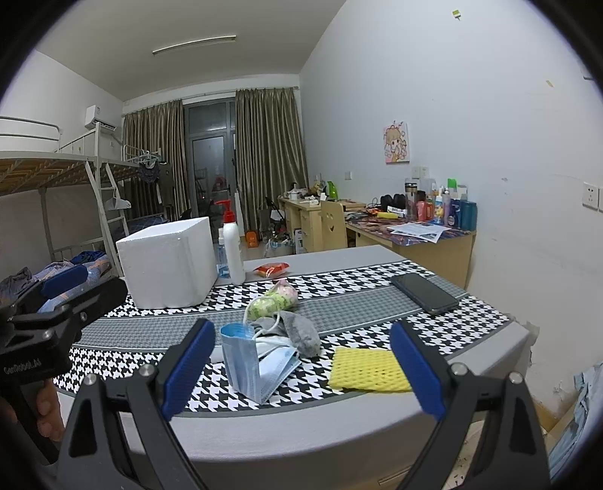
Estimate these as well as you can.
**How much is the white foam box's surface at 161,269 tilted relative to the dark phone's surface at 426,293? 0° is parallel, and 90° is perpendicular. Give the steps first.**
Normal (right, down, forward): x=0.11, y=0.29, z=-0.95
Other normal: x=-0.07, y=-0.96, z=-0.27
Result: 88°

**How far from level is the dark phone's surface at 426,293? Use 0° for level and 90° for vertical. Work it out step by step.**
Normal (right, down, forward): x=-0.07, y=-0.96, z=-0.27
Up: x=-0.07, y=-0.96, z=-0.27
Result: 0°

